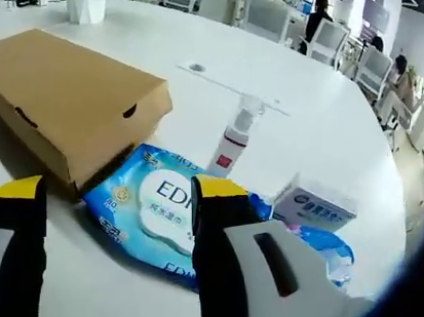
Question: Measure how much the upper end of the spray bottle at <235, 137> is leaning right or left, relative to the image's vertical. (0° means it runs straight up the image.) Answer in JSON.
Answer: {"direction": "right", "degrees": 27}

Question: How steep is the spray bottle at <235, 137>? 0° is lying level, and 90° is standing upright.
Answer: 81 deg

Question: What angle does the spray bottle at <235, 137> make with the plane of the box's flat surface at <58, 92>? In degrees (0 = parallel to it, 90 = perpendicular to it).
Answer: 80 deg

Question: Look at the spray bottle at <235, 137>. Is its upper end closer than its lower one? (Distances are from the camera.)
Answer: Yes

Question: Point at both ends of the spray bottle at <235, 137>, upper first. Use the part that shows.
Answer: <254, 97> and <213, 175>

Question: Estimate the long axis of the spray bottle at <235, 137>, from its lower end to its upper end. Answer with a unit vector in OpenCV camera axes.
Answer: (0.38, -0.71, -0.60)

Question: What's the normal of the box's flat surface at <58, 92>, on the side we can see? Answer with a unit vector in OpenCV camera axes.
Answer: (0.32, -0.61, -0.72)

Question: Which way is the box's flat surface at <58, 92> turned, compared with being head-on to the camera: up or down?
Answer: Up

